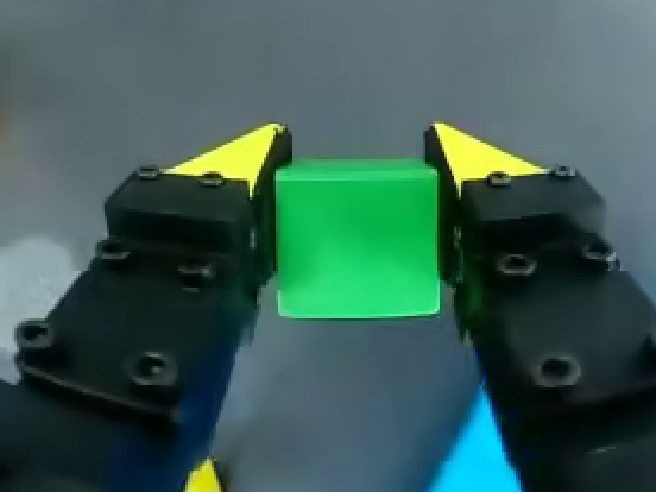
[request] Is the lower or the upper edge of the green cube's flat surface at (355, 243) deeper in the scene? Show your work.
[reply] Normal (right, down, forward): [0.00, 0.26, -0.97]
Result: Lower.
